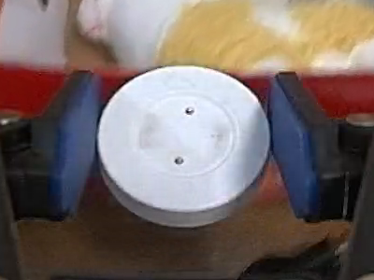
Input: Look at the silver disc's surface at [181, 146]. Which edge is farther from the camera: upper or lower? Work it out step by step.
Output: Normal (right, down, forward): (-0.01, -0.34, -0.94)
Result: the upper edge
